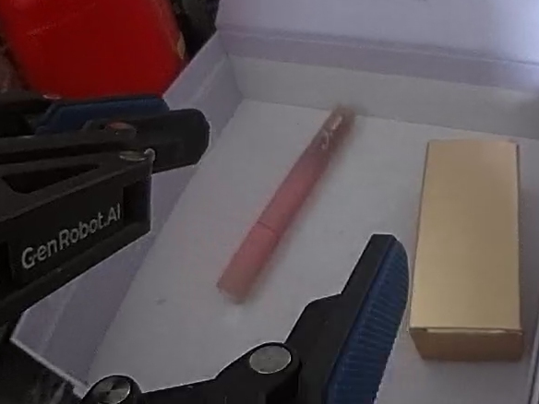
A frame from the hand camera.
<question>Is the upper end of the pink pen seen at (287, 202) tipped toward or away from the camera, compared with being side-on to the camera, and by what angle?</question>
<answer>Away by 26°</answer>
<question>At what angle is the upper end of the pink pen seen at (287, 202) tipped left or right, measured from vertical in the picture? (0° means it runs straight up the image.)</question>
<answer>Right by 33°</answer>
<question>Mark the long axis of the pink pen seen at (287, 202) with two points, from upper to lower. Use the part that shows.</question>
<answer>(349, 109) and (228, 296)</answer>
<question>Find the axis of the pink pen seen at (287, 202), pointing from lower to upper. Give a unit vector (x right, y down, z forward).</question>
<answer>[0.52, -0.75, 0.40]</answer>
